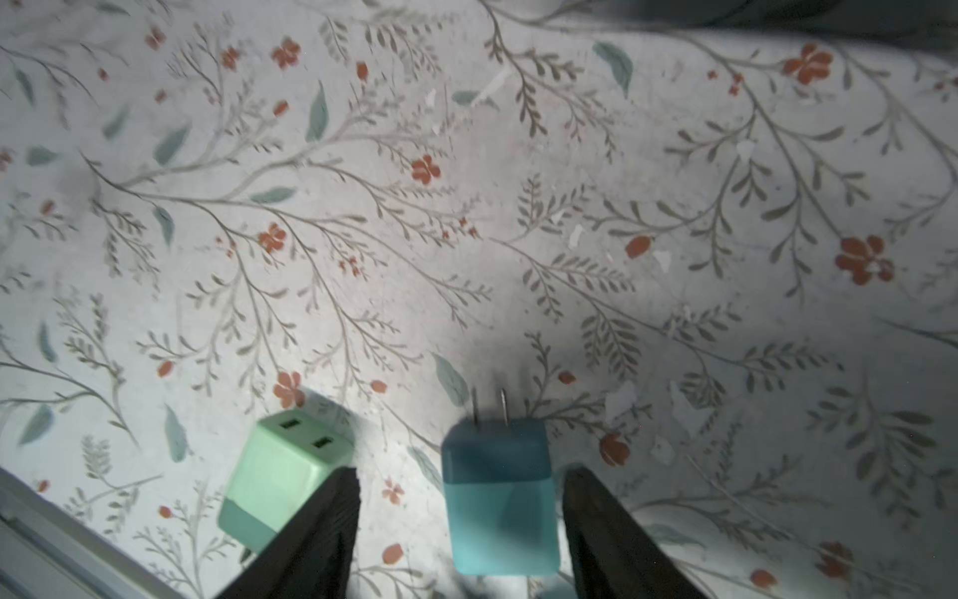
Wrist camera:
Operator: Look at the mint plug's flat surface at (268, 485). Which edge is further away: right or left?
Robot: the left edge
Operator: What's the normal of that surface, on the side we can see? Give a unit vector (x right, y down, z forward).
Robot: x=-0.13, y=-0.08, z=-0.99
